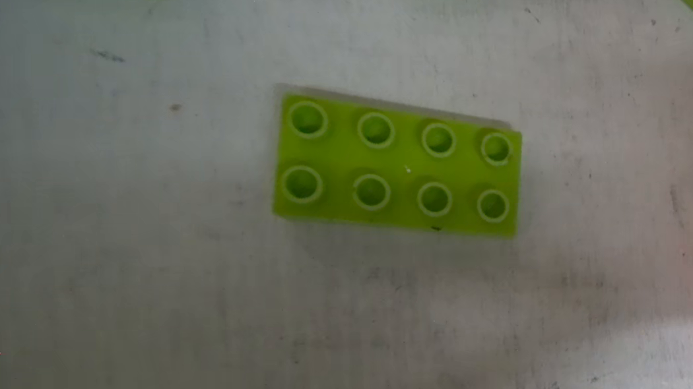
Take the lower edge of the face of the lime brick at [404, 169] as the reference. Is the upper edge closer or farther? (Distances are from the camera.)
Farther

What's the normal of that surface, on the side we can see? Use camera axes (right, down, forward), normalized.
(-0.20, -0.14, -0.97)

